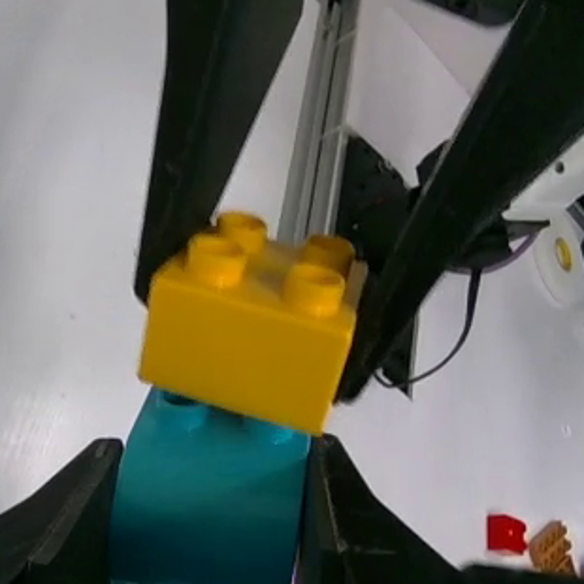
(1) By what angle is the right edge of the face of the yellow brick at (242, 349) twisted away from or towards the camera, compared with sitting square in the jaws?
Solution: 13° towards the camera
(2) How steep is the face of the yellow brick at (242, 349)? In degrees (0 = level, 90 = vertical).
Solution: 69°
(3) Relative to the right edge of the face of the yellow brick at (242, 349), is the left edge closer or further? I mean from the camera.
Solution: further
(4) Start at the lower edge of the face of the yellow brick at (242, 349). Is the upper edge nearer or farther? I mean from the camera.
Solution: nearer
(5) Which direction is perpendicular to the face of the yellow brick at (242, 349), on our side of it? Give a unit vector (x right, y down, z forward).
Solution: x=-0.15, y=0.37, z=-0.92
